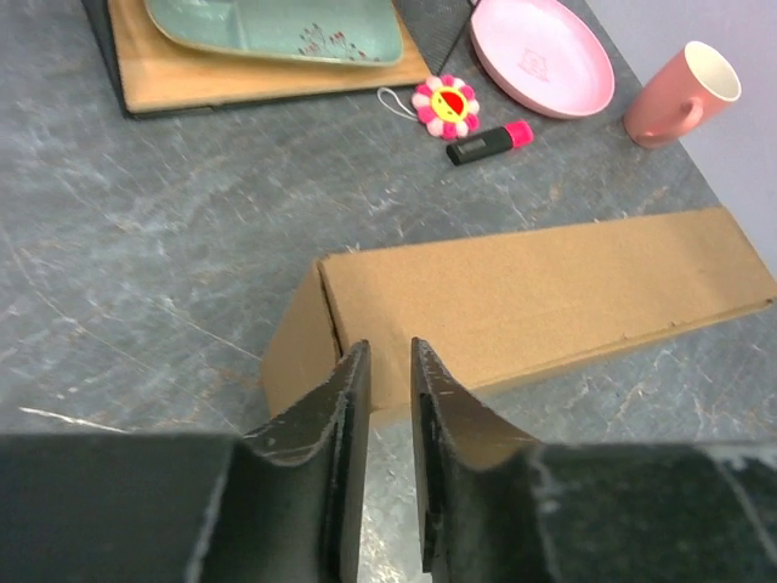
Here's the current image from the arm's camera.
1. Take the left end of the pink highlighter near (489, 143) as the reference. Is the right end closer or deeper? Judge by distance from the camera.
Deeper
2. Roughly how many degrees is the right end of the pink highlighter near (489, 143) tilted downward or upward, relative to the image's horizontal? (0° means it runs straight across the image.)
Up by 18°
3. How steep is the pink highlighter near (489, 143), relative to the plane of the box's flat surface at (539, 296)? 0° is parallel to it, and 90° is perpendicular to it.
3°
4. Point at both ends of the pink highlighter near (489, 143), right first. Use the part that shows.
(532, 129) and (447, 156)
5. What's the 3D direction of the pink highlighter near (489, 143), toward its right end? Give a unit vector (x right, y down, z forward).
(0.83, -0.37, 0.42)
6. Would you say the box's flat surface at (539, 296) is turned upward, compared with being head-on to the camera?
Yes
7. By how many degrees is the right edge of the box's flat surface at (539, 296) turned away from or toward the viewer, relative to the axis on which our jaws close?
Away by 18°
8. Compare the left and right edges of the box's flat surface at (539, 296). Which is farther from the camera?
Right
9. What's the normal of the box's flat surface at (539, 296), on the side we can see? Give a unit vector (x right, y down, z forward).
(0.29, -0.45, -0.84)
